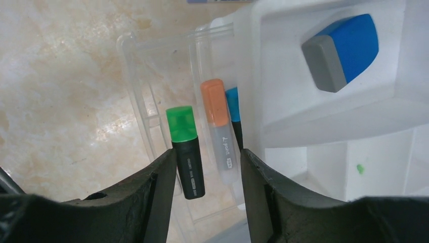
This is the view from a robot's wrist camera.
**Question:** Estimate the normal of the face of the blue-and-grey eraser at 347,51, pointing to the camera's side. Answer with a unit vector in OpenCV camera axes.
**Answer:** (0.28, 0.24, -0.93)

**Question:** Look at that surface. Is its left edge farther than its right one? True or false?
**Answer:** false

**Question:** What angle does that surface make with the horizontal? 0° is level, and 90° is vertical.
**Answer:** 3 degrees

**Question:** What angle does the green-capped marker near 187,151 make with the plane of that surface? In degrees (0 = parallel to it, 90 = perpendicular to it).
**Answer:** 4 degrees

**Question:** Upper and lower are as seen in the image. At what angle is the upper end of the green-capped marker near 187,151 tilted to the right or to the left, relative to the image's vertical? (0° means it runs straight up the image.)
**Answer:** to the left by 10 degrees

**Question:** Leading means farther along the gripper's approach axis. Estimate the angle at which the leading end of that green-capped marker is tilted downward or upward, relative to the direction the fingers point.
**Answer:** upward by 61 degrees

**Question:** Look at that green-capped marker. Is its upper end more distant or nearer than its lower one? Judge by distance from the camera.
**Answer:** nearer

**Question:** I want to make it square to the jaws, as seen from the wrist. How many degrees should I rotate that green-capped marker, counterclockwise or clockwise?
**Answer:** turn it clockwise by 7 degrees

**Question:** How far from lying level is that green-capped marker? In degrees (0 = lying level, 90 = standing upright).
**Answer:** 1 degree

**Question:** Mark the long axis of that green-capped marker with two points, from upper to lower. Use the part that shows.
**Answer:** 179,106 and 195,198

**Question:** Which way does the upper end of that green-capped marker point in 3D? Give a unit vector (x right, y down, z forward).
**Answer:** (-0.10, -0.93, -0.35)

